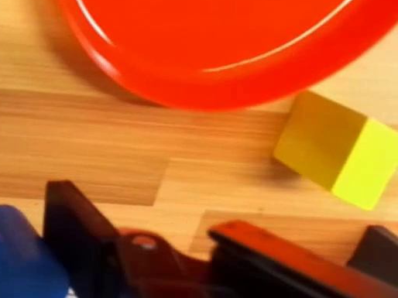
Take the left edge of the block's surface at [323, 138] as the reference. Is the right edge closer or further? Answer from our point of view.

closer

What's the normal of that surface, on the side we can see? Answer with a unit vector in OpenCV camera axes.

x=-0.80, y=-0.08, z=-0.59

